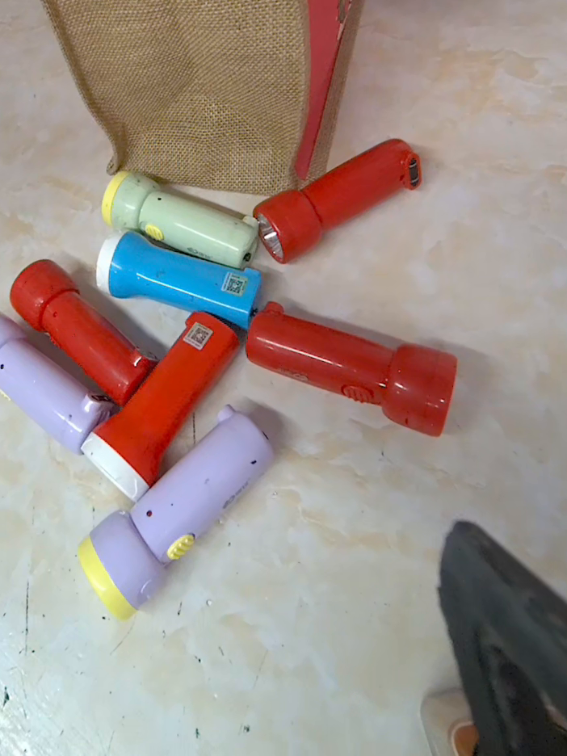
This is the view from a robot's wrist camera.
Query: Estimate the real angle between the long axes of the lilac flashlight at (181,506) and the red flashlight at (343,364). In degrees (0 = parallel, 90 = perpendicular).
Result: 68°
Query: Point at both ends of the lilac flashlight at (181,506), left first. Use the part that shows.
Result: (95,591) and (259,428)
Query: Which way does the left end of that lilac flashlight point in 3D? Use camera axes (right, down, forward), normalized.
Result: (-0.71, 0.65, -0.28)
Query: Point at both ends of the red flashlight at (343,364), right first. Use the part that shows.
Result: (450,403) and (249,330)
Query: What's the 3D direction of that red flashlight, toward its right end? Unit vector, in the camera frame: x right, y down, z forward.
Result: (0.92, 0.32, -0.24)
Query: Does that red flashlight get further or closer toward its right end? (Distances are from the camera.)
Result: closer
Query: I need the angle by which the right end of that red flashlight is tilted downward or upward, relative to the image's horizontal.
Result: 20° down
